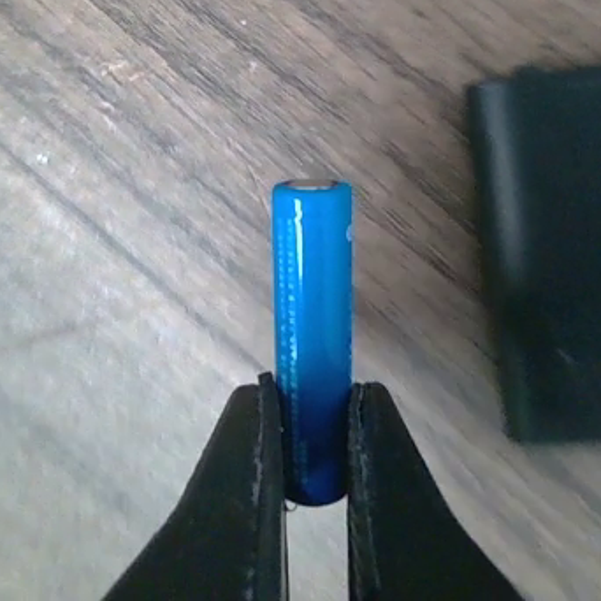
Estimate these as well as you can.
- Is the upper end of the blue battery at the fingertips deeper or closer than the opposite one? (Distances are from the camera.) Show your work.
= Ends: upper x=307, y=181; lower x=317, y=505
Axis, lower to upper (right, down, forward): (-0.04, -0.95, -0.32)
Result: closer
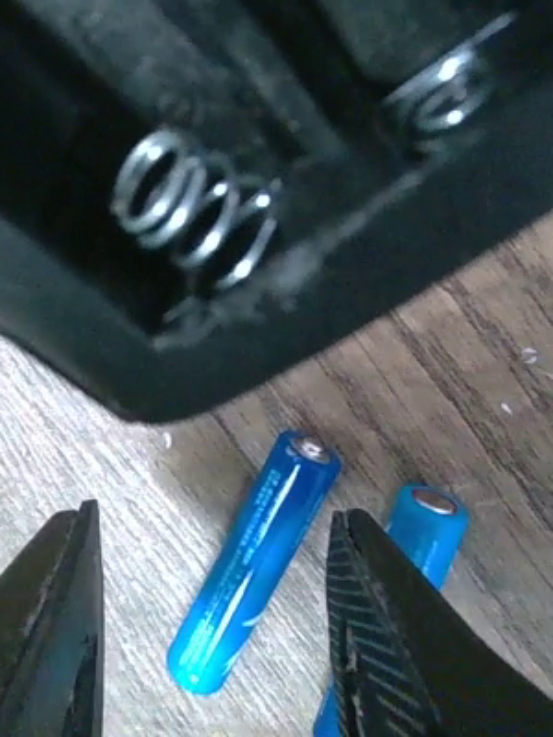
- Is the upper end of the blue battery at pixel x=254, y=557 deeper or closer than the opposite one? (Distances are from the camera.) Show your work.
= Ends: upper x=318, y=440; lower x=182, y=686
Axis, lower to upper (right, down, forward): (0.45, -0.85, -0.27)
Result: closer
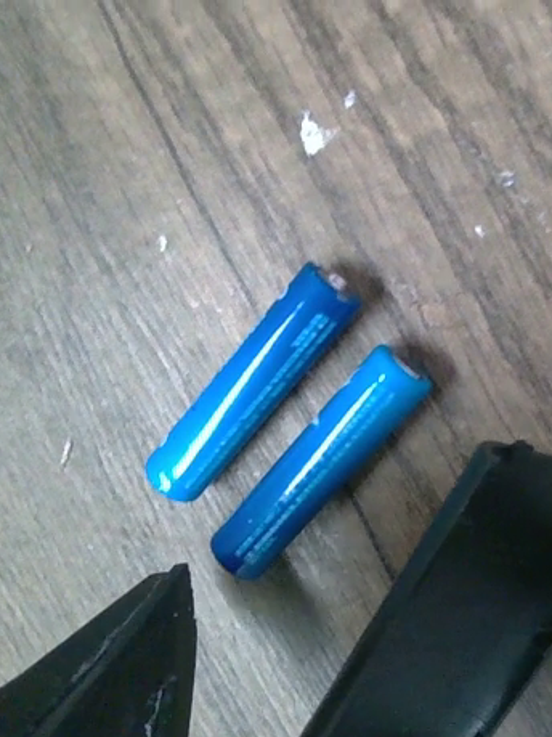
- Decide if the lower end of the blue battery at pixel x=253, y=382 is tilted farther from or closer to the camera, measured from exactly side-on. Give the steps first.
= Ends: lower x=164, y=494; upper x=338, y=276
Axis, upper to lower (right, down, forward): (-0.58, 0.74, 0.34)
Result: farther from the camera
